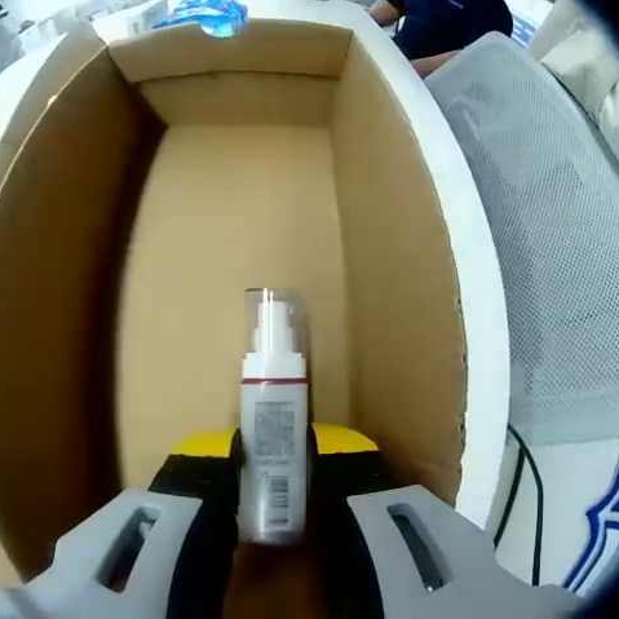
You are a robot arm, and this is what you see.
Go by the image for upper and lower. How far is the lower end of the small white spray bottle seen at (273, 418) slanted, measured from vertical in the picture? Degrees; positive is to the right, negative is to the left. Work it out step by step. Ends: lower (270, 544); upper (276, 290)
Result: -1
